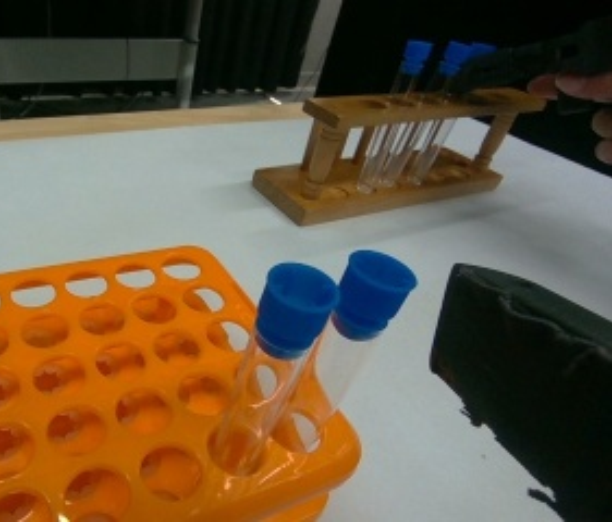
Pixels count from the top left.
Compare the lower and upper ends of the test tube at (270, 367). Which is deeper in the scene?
The lower end.

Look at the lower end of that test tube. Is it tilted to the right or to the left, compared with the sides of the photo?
To the left.

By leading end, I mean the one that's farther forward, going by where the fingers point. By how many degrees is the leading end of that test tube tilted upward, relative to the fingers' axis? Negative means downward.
-68

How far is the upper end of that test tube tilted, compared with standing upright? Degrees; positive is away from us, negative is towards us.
-2

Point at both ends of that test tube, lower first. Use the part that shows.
(227, 471) and (311, 268)

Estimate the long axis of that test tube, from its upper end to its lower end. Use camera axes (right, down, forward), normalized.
x=-0.29, y=0.77, z=0.57

